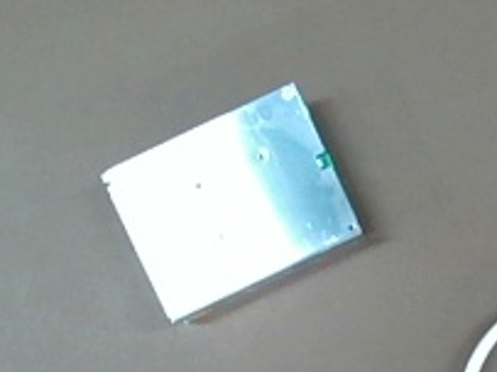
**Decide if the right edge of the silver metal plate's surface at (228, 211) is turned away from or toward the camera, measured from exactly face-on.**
Toward

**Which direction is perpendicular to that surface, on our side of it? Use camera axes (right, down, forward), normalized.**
(-0.17, -0.14, -0.98)

